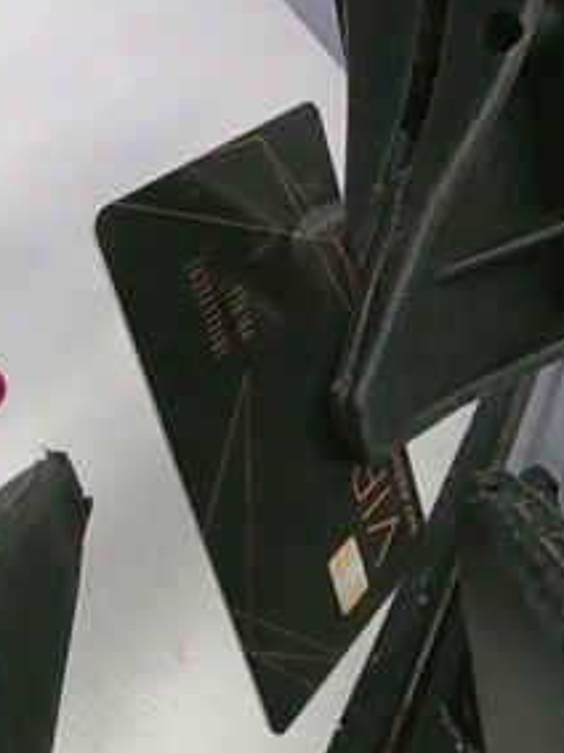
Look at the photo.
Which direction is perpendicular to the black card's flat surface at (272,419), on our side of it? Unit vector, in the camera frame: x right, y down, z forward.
[0.79, 0.00, -0.61]

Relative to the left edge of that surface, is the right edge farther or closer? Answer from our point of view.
farther

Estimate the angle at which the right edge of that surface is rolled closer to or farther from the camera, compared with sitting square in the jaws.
54 degrees farther from the camera

